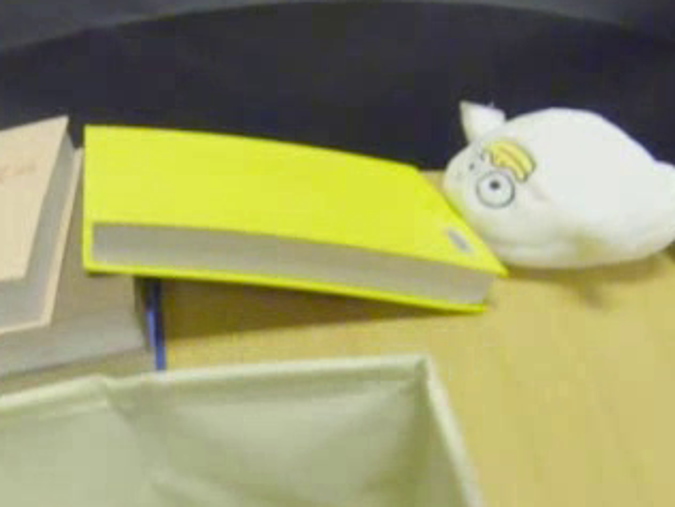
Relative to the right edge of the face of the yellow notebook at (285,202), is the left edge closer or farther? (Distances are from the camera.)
closer
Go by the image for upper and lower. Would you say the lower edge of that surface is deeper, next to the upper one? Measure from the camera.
no
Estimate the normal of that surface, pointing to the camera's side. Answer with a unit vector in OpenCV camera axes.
(0.31, -0.80, -0.51)
